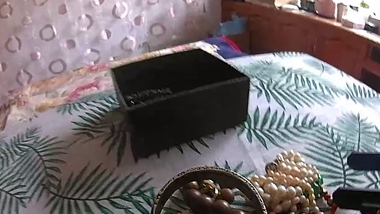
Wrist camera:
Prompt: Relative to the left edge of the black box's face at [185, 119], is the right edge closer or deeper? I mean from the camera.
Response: deeper

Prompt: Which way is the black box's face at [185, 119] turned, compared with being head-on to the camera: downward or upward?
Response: down

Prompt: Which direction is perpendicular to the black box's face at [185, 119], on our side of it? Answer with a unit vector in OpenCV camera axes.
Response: x=0.40, y=0.45, z=-0.80

